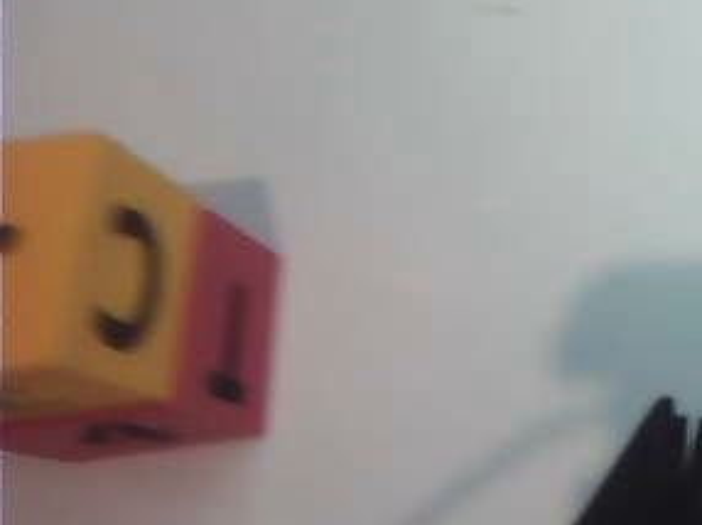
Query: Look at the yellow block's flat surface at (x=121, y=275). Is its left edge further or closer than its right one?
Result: closer
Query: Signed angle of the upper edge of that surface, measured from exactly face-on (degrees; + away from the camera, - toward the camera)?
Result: 5
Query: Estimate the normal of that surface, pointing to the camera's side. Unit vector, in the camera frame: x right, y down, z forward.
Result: [0.93, -0.06, -0.37]
